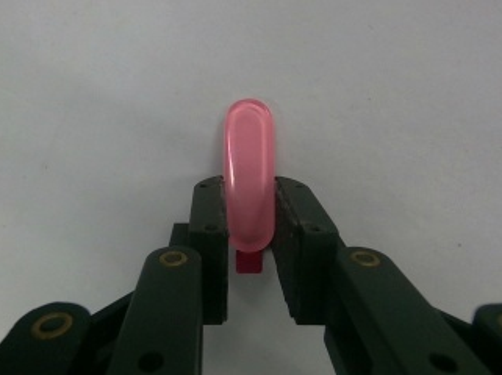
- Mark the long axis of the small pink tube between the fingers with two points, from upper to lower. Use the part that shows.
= (247, 99) and (251, 253)
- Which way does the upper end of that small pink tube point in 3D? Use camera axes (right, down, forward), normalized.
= x=-0.03, y=-0.99, z=-0.13
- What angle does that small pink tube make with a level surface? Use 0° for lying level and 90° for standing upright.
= 1°
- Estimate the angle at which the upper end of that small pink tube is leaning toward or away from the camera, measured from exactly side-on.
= toward by 6°
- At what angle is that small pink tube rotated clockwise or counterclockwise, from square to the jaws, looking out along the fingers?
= counterclockwise by 3°
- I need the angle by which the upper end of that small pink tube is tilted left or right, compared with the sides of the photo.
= left by 2°
